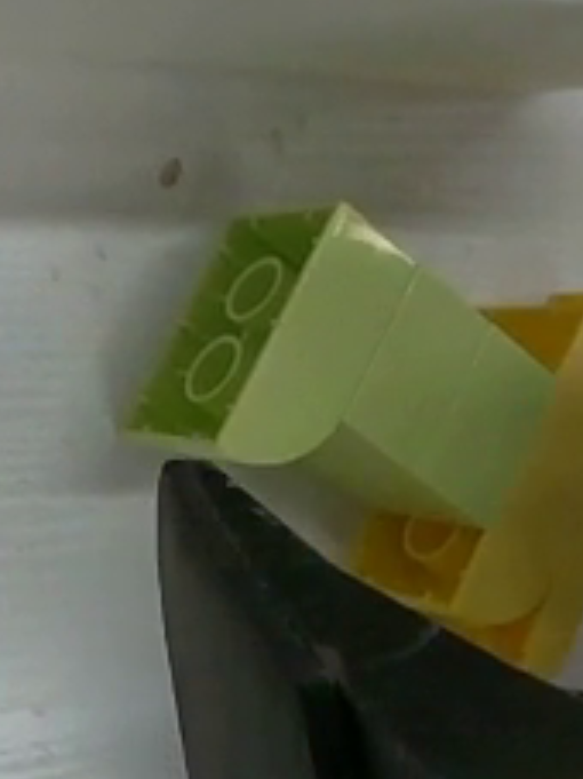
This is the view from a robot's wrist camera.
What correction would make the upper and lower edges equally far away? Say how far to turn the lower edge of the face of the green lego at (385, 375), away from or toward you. Turn it 2 deg toward me.
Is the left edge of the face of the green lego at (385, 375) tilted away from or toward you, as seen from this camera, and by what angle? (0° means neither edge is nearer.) 40 deg toward.
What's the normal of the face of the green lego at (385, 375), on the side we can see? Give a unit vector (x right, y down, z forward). x=0.59, y=0.04, z=-0.81
